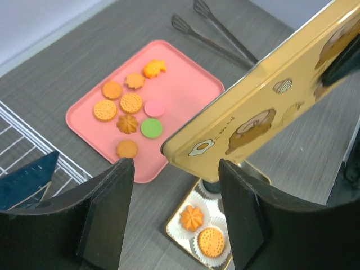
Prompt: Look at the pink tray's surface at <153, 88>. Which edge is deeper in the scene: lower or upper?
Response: the upper edge

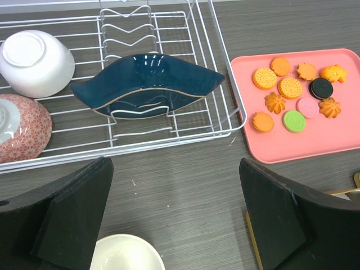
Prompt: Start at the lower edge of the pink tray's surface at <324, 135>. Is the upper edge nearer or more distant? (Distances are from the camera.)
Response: more distant

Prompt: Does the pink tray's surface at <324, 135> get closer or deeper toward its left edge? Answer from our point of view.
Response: closer

